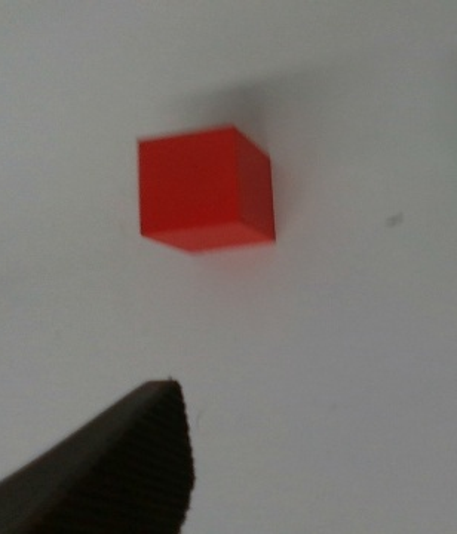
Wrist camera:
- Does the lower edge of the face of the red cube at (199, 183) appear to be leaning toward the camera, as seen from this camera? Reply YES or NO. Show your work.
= Normal (right, down, forward): (-0.36, -0.09, -0.93)
Result: YES
